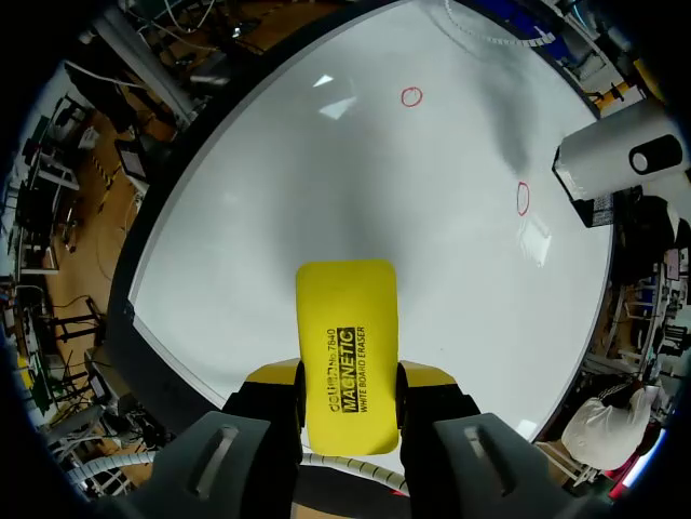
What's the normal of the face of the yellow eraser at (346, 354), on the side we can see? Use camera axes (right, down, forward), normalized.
(-0.04, -0.23, -0.97)
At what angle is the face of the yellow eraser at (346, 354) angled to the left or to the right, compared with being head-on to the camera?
2 degrees to the left
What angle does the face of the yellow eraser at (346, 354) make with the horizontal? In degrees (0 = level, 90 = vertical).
11 degrees
